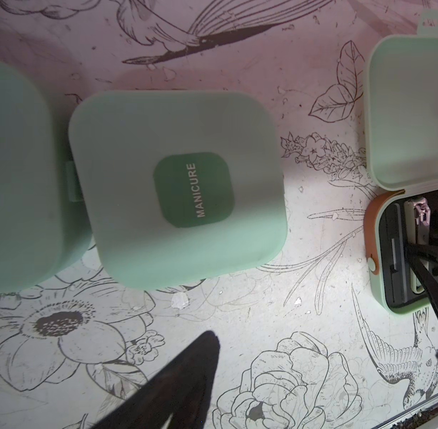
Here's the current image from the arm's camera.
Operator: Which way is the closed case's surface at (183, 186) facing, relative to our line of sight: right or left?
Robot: left
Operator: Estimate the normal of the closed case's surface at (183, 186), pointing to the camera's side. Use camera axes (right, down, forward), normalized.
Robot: [-0.08, 0.15, -0.99]
